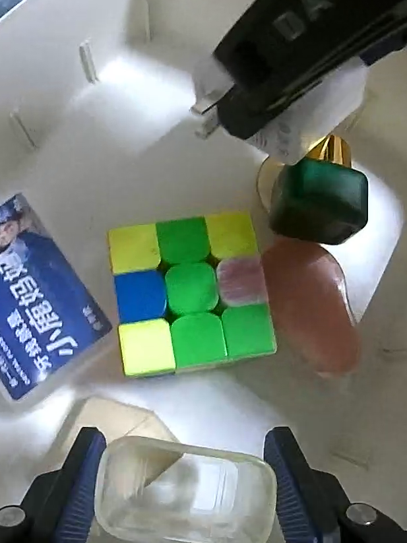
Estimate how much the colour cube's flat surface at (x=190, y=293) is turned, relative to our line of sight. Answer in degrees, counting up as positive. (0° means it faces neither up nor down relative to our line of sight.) 13
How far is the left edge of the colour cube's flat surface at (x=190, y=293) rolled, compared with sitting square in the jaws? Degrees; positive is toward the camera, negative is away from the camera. 2
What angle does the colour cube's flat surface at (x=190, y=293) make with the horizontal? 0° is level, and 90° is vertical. 1°
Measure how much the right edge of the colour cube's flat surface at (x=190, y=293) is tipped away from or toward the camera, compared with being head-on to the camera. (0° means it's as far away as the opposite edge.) 4° away from the camera
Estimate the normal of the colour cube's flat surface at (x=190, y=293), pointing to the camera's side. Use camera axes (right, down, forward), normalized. x=0.10, y=-0.28, z=-0.95
